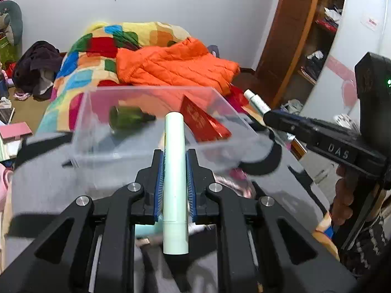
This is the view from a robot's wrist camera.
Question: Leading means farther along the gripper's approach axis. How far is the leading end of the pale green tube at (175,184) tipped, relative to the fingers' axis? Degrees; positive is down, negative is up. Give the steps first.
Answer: Ends: upper (173,112); lower (176,254)
Axis, lower to upper (right, down, forward): (-0.08, -0.88, 0.47)
Fingers: (-0.12, -0.45, 0.88)
Result: -34

